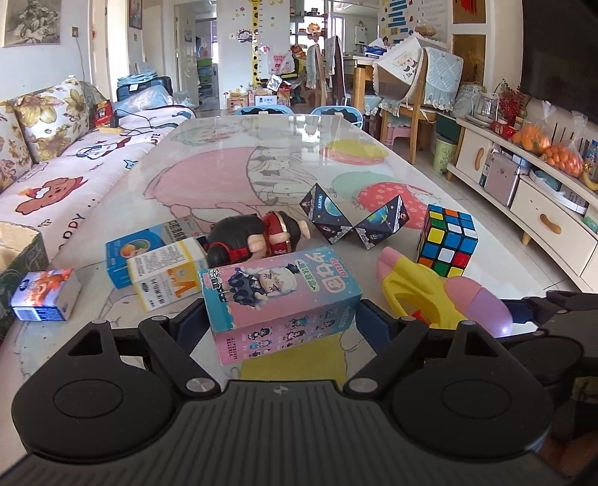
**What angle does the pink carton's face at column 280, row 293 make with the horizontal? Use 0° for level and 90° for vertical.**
10°

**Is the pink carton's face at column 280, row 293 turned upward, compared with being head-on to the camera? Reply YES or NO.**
YES

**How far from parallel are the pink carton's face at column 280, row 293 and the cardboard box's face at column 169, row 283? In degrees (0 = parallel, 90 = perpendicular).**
80°

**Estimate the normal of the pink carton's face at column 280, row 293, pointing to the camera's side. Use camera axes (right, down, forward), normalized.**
x=0.15, y=-0.72, z=-0.68

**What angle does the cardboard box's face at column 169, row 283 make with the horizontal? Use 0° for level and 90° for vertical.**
90°

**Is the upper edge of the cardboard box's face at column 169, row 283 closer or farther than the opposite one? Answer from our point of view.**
closer

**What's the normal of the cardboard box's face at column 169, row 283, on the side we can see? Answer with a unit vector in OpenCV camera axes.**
x=0.58, y=0.50, z=-0.65

